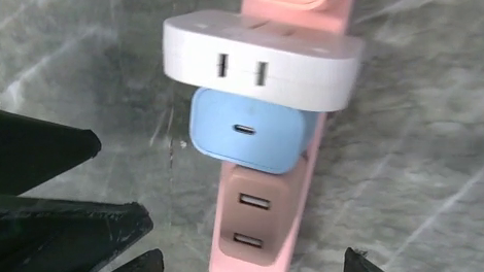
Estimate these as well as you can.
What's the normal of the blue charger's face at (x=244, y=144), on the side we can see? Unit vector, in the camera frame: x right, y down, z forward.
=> (-0.34, 0.26, -0.91)
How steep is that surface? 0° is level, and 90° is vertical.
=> 2 degrees.
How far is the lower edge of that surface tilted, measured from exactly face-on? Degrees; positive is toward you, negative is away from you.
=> -17
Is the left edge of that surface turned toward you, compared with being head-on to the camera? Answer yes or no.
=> No.
